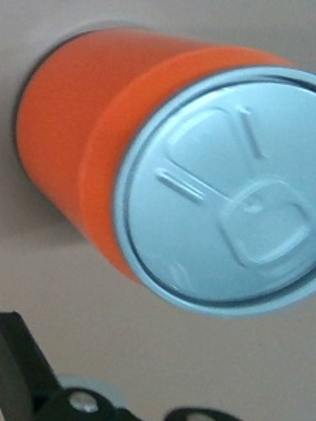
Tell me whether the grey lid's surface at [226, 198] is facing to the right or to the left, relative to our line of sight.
to the right
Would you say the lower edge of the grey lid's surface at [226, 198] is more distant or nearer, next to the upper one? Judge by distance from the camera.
more distant
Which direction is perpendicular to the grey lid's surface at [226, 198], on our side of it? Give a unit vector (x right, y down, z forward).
x=0.44, y=0.39, z=-0.81
